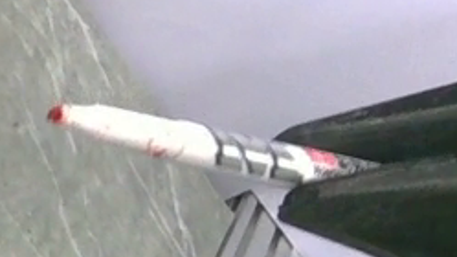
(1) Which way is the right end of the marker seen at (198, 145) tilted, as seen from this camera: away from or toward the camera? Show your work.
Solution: Ends: right (371, 183); left (48, 112)
Axis, left to right (right, down, forward): (0.78, 0.21, 0.60)
Result: Away from the camera
